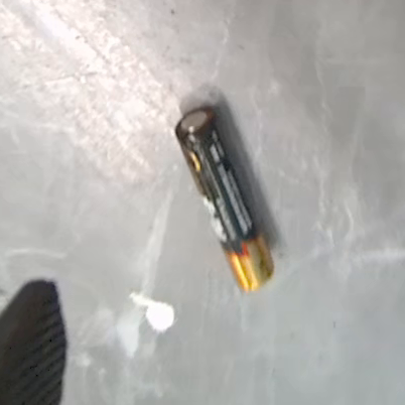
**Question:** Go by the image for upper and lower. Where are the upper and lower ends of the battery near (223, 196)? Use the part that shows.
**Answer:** (188, 111) and (260, 287)

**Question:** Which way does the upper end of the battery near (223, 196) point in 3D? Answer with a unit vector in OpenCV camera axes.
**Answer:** (-0.37, -0.75, -0.54)

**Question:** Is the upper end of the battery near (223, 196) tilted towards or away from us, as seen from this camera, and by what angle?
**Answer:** towards by 34 degrees

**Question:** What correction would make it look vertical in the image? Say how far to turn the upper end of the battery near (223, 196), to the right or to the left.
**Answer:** turn it right by 22 degrees

